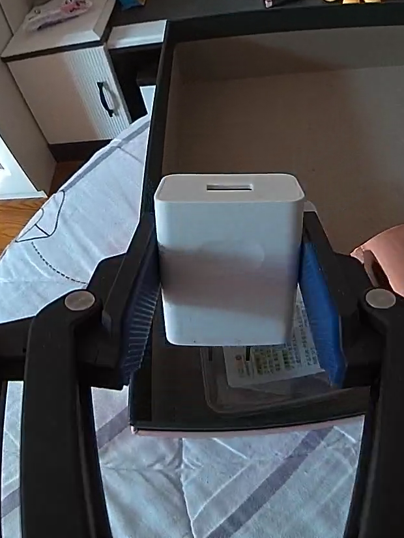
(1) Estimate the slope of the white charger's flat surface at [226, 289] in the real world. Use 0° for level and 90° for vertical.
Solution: 39°
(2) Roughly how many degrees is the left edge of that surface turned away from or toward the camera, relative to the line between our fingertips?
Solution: 3° away from the camera
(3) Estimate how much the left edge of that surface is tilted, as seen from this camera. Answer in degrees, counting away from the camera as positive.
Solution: 2
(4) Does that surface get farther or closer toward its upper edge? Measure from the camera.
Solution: closer
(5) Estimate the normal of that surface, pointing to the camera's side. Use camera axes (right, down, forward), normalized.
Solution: (-0.09, 0.26, -0.96)
